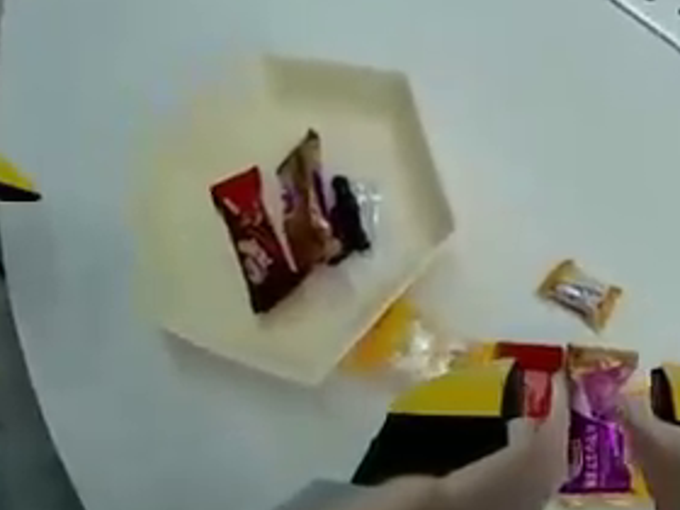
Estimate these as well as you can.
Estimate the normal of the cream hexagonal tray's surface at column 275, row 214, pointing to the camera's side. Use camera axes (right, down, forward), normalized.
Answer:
(-0.27, -0.38, -0.89)
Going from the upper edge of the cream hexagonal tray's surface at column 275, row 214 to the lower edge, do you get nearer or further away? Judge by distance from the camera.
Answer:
Nearer.
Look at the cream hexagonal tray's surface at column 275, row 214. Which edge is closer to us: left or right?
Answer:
Right.
